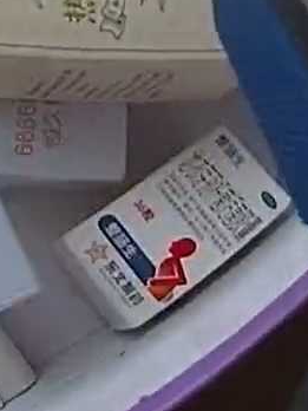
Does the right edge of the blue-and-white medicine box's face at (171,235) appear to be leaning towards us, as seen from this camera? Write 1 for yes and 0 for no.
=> 0
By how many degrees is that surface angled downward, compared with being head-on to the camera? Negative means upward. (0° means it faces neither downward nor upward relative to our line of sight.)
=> -4
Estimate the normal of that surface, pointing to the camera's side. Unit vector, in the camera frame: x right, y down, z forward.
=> (0.23, -0.10, -0.97)
